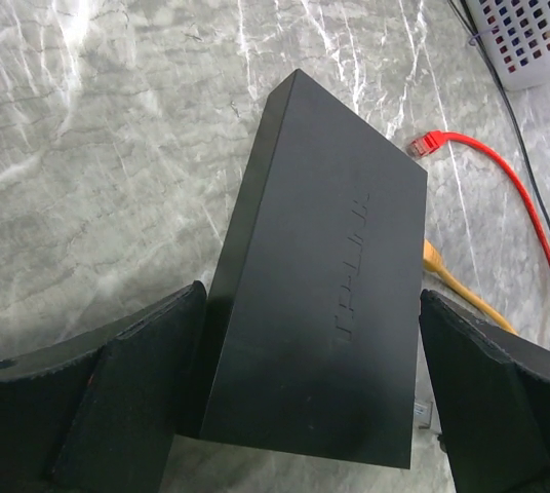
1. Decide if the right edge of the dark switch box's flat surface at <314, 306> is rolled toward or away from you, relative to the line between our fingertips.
away from me
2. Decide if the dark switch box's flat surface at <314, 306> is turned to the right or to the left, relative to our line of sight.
to the right
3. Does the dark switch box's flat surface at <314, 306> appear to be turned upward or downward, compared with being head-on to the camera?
upward
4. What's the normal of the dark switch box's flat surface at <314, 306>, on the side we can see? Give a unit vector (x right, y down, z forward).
[0.55, -0.23, -0.80]
